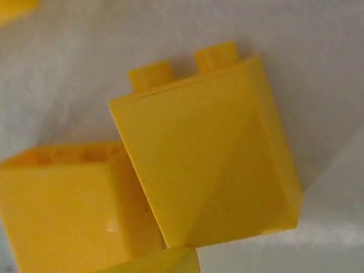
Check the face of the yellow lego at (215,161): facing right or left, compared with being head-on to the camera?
Left.
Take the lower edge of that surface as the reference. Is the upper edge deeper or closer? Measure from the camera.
Closer.
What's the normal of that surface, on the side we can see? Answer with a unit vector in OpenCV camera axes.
(-0.36, 0.31, -0.88)
